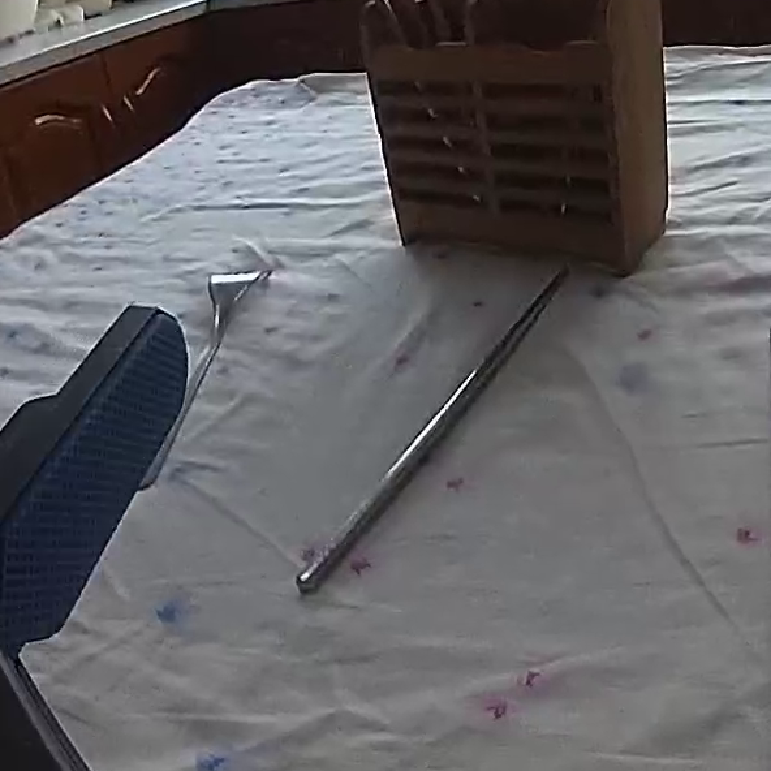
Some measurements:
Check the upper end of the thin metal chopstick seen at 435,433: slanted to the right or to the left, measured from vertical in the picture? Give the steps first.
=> Ends: upper 567,268; lower 298,590
Result: Right
